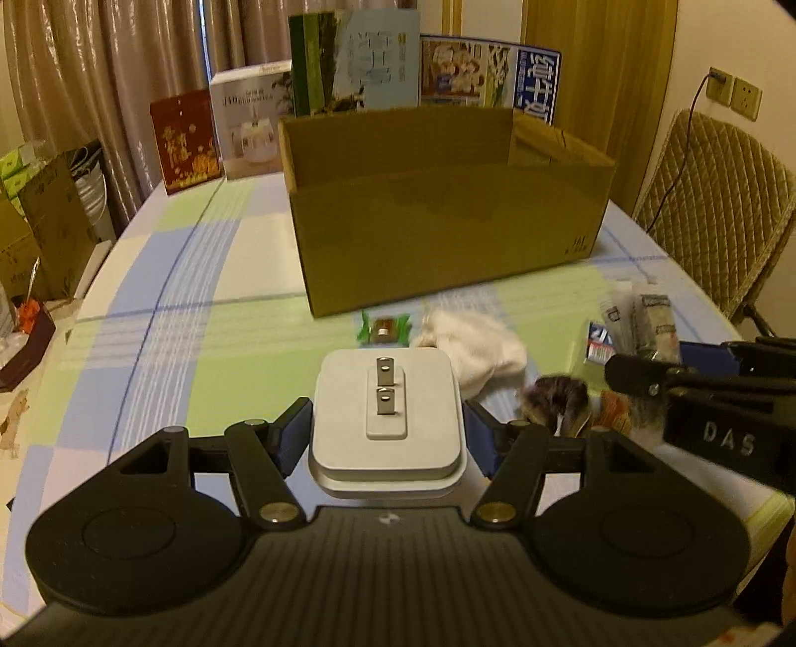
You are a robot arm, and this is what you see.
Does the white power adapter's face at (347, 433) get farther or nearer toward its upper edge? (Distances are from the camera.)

Farther.

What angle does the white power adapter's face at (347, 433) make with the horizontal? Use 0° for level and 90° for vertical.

1 degree.

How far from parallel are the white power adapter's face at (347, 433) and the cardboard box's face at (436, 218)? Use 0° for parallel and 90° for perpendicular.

89 degrees.

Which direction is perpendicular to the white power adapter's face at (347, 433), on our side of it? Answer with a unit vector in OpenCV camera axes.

[-0.01, -0.69, -0.73]

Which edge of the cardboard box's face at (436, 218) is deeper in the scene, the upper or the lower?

Lower.

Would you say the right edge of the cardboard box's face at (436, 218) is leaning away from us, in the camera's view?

Yes.

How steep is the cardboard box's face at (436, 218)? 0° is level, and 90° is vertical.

90 degrees.

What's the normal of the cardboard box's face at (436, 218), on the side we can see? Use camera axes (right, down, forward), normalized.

[0.32, 0.69, -0.65]

